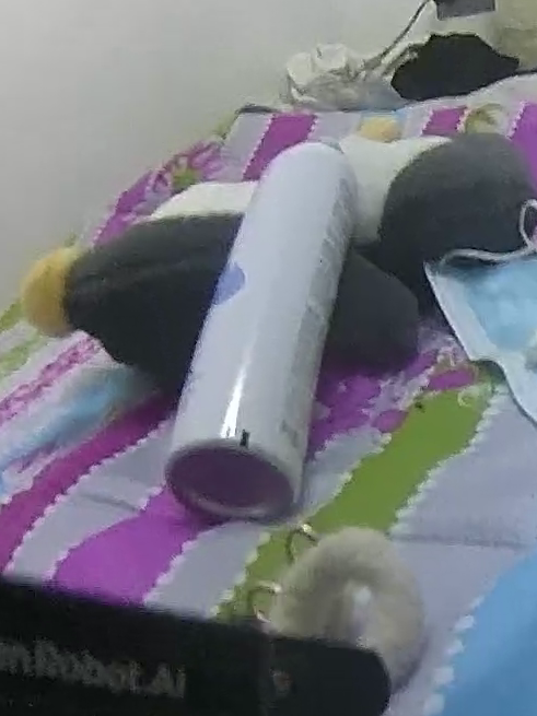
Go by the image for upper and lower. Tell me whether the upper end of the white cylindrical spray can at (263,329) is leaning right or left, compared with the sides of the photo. right
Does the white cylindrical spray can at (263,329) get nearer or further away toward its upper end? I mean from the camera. further away
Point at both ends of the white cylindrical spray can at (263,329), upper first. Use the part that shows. (323,143) and (224,519)
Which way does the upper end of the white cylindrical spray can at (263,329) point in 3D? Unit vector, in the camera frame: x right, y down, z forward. (0.16, -0.74, 0.66)
